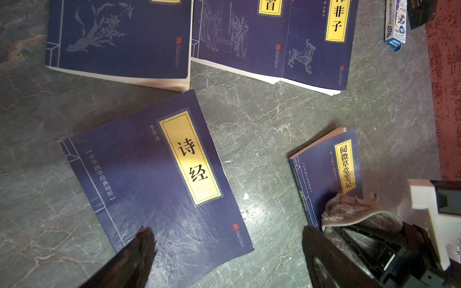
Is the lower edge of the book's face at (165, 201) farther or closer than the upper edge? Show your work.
Normal (right, down, forward): [0.29, 0.08, -0.95]
Result: Farther.
